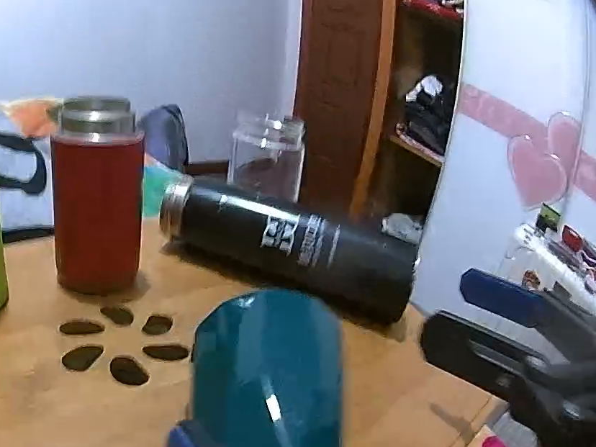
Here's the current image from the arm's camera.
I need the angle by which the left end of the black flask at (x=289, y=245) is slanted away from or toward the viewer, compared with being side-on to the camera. away from the viewer by 4 deg
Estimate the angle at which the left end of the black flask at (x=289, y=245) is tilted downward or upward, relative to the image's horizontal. upward by 20 deg
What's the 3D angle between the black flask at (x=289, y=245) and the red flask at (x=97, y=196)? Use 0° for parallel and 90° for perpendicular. 87 deg
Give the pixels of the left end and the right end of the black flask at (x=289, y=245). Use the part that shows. (x=162, y=205) and (x=410, y=295)
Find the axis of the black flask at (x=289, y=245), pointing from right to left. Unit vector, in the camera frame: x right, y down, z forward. x=-0.96, y=-0.29, z=0.05
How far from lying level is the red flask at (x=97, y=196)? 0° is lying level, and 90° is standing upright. 88 deg
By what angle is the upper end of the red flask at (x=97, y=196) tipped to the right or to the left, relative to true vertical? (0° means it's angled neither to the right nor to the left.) 0 deg
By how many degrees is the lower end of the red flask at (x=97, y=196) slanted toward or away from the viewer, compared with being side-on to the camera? away from the viewer by 19 deg
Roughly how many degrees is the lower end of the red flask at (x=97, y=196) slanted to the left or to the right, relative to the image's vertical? 0 deg
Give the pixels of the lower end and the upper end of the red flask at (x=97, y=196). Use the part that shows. (x=95, y=296) and (x=95, y=96)
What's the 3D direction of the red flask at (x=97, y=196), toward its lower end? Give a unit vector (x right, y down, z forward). x=-0.21, y=0.93, z=0.30
